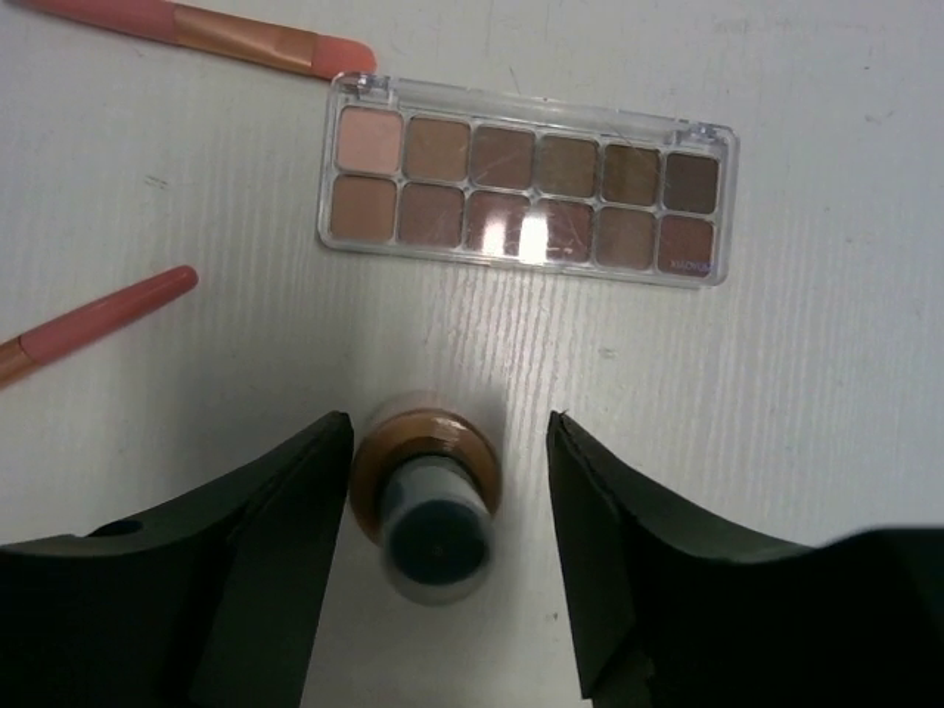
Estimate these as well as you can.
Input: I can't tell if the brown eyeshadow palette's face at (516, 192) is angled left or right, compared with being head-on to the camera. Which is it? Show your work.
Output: Normal (right, down, forward): (0.11, 0.01, -0.99)
Result: Right.
